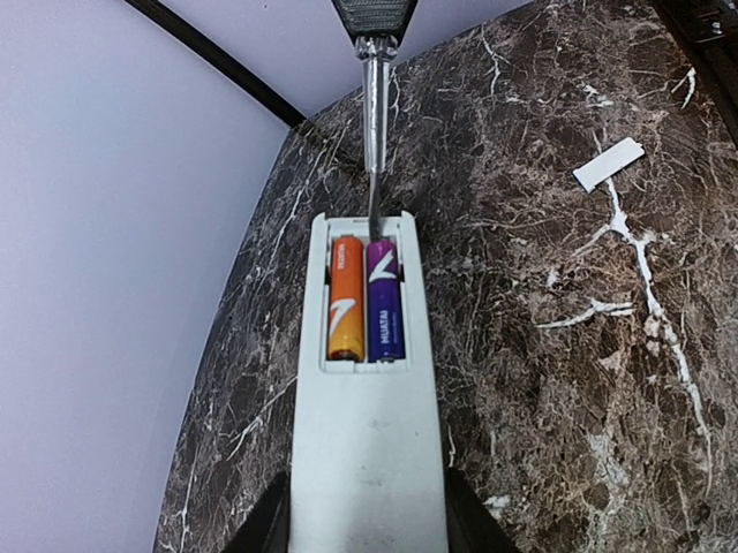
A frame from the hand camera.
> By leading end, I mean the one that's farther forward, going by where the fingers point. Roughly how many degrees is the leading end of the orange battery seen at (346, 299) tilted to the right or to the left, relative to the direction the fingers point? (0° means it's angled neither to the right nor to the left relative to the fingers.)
0 deg.
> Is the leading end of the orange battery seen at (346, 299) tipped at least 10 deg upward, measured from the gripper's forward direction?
Yes.
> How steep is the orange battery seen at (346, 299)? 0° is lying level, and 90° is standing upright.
3 deg.
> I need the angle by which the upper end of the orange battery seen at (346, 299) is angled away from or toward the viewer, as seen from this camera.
38 deg away.
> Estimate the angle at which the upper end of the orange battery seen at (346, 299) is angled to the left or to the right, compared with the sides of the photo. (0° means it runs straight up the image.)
2 deg right.
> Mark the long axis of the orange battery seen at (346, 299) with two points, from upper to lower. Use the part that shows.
(348, 238) and (344, 361)
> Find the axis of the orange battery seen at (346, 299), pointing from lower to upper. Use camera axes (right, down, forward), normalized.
[-0.01, -0.77, 0.64]
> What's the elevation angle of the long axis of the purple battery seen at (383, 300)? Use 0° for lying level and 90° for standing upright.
3 deg.
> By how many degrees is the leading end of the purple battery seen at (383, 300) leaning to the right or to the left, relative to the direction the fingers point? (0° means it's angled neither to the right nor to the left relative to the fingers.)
1 deg right.
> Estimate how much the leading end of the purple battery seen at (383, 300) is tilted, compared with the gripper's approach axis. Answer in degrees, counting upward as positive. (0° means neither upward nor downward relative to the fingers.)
26
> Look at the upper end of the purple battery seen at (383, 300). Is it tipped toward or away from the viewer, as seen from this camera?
Away.
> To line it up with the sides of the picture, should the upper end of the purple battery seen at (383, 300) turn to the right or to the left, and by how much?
Turn it 2 deg right.
